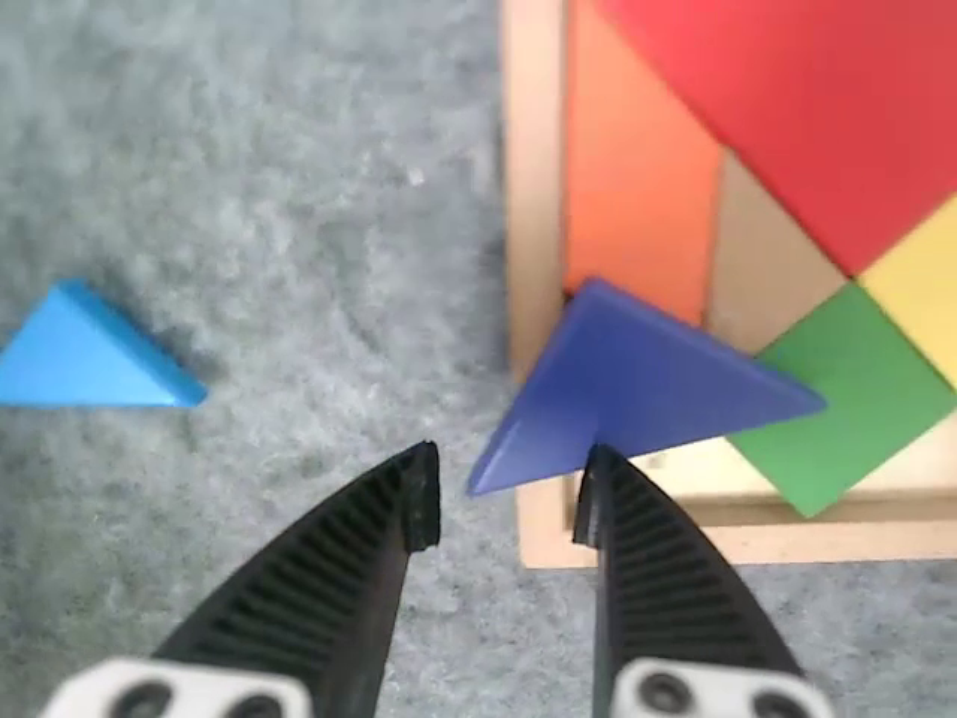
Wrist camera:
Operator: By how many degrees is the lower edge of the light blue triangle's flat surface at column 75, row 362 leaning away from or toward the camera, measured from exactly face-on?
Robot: 21° away
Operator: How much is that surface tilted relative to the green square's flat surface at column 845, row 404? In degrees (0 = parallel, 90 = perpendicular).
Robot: 5°
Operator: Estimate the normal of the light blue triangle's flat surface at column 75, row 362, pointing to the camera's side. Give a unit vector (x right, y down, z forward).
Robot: x=-0.06, y=0.29, z=-0.95
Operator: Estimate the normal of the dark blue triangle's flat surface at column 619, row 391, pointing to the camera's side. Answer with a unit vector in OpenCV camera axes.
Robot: x=-0.06, y=0.39, z=-0.92
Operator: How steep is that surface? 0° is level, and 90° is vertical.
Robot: 2°
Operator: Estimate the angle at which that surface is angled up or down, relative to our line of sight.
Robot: 26° down
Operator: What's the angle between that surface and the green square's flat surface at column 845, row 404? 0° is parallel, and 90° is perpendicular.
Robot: 3°
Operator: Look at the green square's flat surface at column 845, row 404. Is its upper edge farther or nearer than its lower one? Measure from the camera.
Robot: nearer
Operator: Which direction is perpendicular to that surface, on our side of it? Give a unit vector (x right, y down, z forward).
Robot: x=-0.10, y=0.37, z=-0.93
